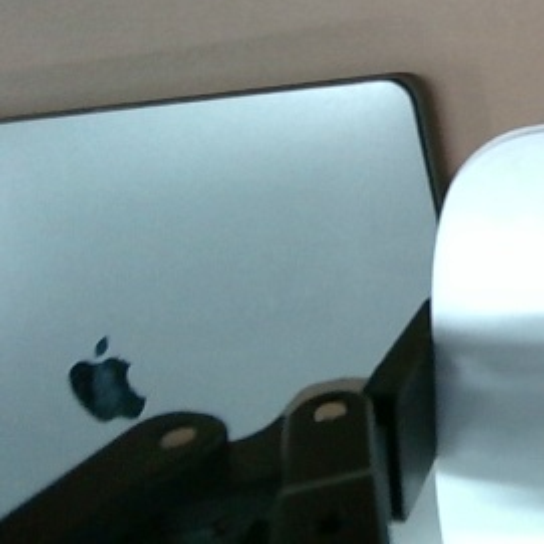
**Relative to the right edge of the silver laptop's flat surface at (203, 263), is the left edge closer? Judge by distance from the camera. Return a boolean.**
false

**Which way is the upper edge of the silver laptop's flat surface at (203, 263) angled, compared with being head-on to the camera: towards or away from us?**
towards

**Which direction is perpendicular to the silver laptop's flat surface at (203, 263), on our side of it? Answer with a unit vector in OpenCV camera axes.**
x=-0.48, y=0.43, z=-0.76

